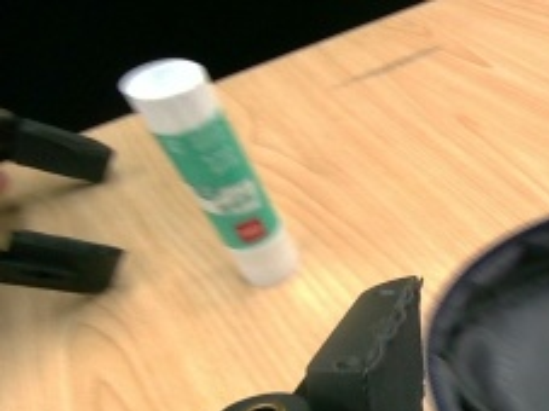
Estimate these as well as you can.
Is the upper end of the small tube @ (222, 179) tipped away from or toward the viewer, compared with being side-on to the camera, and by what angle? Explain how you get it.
Ends: upper (149, 62); lower (283, 278)
Axis, lower to upper (right, down, forward): [-0.37, -0.74, -0.56]
Result: 31 deg toward the viewer
